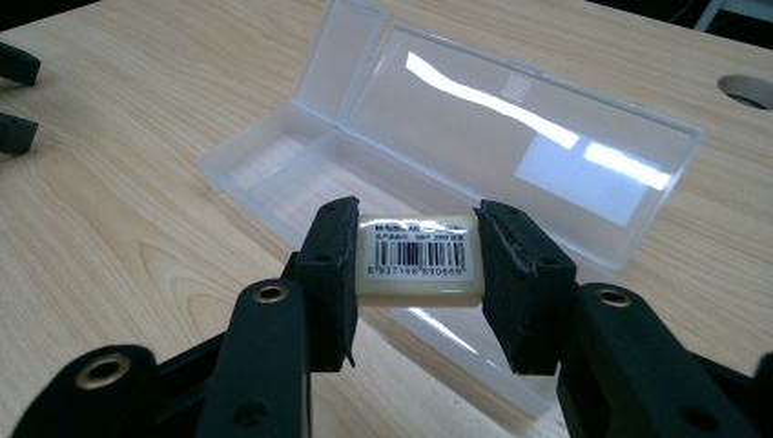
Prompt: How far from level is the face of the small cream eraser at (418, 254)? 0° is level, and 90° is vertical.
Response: 11°.

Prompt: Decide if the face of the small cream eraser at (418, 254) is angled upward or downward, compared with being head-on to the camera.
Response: Up.

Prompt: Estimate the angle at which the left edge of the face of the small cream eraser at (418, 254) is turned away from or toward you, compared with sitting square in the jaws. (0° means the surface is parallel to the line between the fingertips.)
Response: 1° toward.

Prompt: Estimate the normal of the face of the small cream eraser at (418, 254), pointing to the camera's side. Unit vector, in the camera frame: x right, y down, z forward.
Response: (0.03, -0.48, -0.88)

